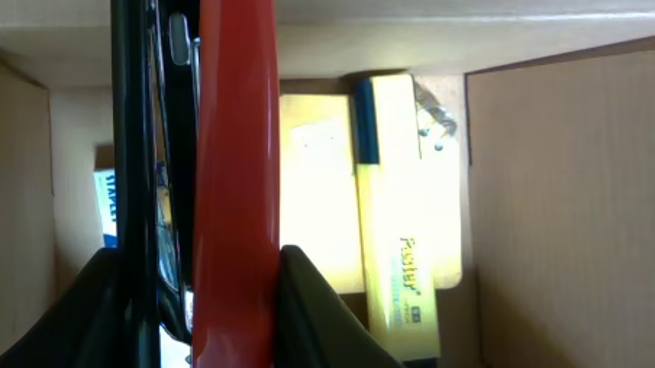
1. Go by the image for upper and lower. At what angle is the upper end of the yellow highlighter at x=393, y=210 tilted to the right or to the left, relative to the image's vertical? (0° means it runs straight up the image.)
5° to the left
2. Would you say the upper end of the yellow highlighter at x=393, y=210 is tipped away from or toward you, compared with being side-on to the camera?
toward me
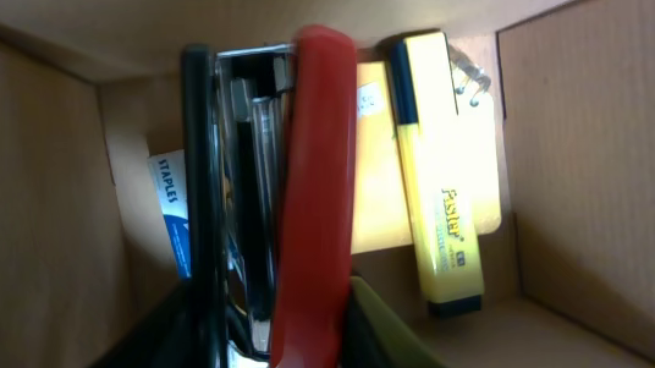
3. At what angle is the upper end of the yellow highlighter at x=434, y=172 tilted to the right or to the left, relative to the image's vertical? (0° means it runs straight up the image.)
9° to the left
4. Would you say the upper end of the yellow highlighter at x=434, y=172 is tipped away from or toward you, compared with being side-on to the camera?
toward me
